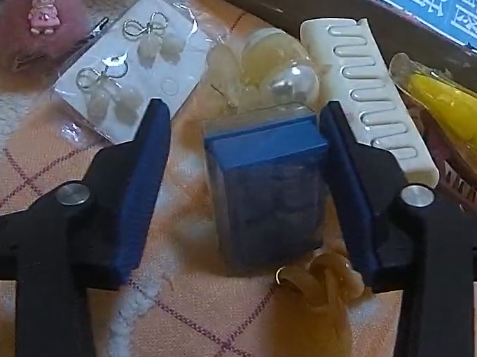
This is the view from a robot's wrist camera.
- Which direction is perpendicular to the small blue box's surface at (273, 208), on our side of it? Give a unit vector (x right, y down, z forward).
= x=0.23, y=0.59, z=-0.77
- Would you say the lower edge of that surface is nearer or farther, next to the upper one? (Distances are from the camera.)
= Farther.
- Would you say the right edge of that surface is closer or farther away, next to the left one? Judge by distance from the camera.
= Farther away.
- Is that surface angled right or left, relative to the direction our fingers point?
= Right.
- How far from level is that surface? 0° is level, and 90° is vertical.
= 67°.
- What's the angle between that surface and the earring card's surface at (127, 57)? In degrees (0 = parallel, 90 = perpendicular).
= 58°.
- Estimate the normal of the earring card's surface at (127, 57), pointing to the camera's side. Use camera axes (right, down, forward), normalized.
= x=0.27, y=-0.36, z=-0.89
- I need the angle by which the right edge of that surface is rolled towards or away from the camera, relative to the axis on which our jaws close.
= 16° away from the camera.
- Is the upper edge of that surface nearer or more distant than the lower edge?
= More distant.
